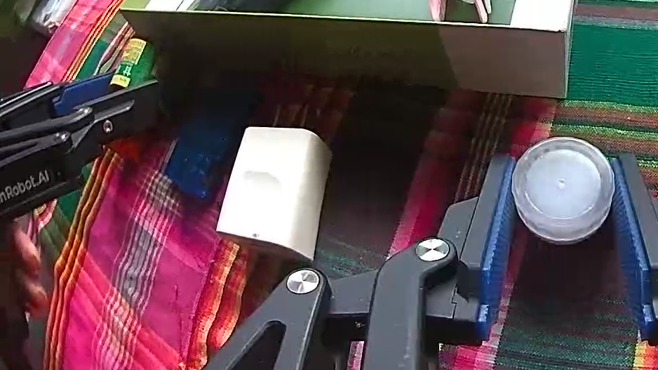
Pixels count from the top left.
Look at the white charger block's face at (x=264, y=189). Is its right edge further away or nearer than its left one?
Nearer.
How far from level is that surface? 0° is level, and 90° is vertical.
1°.
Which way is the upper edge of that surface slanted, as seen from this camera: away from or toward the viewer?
Away.
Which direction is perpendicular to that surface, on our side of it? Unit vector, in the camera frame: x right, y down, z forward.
(-0.44, -0.40, -0.80)
